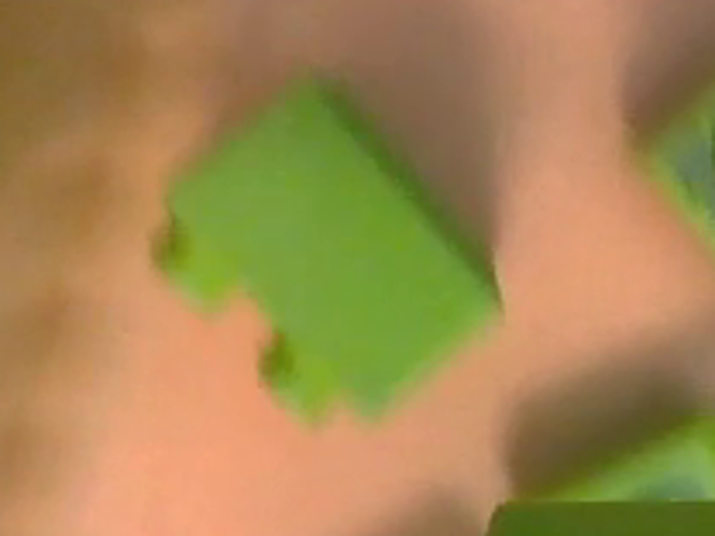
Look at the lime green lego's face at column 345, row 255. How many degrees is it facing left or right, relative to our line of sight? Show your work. Normal (right, down, forward): [-0.04, 0.13, -0.99]
Result: left by 3 deg
